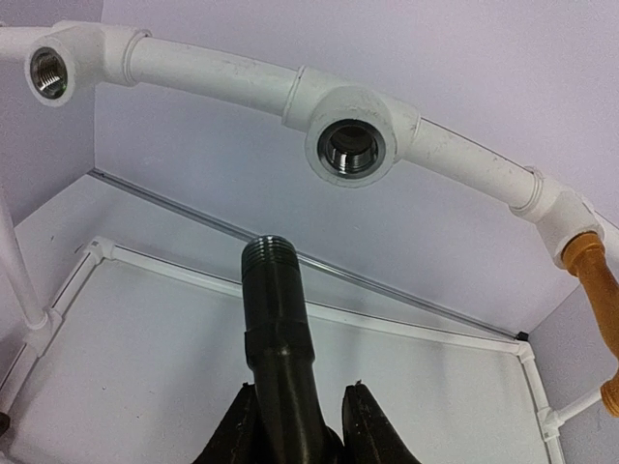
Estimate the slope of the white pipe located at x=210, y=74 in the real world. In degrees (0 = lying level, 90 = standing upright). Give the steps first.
Ends: right x=289, y=95; left x=130, y=57
Axis, left to right (right, down, forward): x=0.95, y=0.28, z=0.17
Up: x=0.31, y=-0.75, z=-0.58
Result: 1°.
